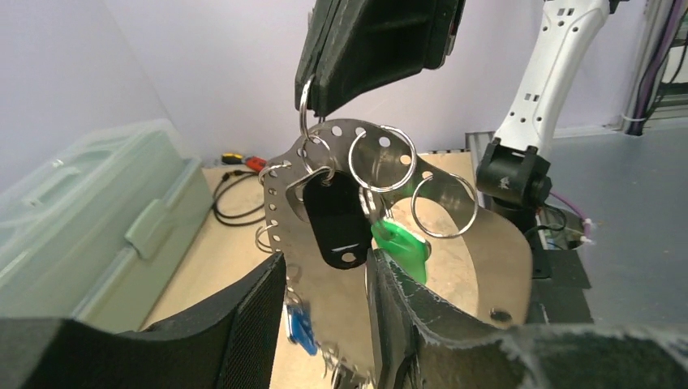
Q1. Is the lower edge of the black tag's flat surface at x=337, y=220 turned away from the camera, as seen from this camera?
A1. yes

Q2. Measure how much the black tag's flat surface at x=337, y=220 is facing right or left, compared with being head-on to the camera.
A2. 3 deg right

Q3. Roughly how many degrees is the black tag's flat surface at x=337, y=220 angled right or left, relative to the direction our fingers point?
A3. 5 deg right

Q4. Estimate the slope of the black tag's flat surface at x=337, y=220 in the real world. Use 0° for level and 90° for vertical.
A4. 69 deg

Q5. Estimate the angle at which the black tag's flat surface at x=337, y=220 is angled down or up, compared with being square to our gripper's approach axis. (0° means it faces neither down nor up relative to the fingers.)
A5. 32 deg up

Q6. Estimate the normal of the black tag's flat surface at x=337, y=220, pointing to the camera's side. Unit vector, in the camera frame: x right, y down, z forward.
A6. [0.06, 0.26, -0.96]

